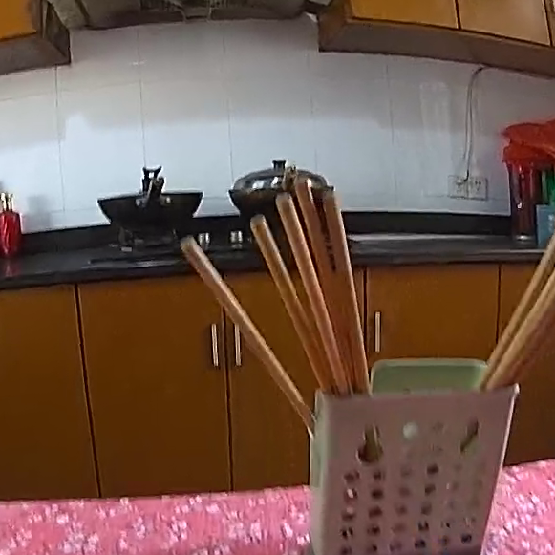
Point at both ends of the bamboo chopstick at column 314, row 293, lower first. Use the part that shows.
column 345, row 394 and column 281, row 193
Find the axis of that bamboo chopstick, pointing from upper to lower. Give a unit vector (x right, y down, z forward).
[0.28, 0.78, 0.55]
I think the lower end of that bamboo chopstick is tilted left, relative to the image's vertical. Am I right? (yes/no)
no
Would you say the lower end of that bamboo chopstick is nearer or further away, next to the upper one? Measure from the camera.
further away
